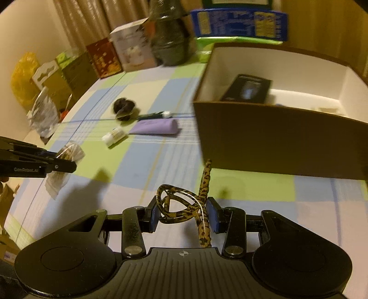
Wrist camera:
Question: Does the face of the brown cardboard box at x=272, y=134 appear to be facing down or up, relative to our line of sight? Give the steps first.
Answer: Normal (right, down, forward): (-0.25, 0.76, -0.60)
Result: down

